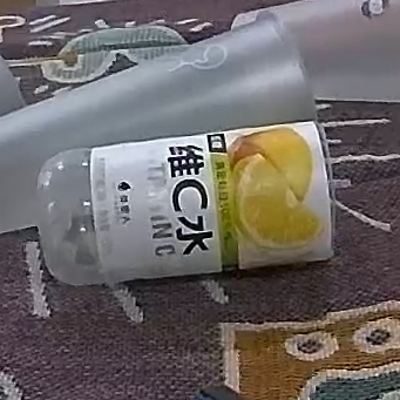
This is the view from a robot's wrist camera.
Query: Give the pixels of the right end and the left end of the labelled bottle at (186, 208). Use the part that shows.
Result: (331, 188) and (39, 227)
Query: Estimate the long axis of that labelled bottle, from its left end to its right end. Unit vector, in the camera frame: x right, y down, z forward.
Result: (0.99, -0.13, -0.02)
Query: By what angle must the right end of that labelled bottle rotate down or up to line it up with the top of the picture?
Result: turn it down by 8 degrees
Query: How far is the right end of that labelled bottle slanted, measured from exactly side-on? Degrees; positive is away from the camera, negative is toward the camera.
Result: -2
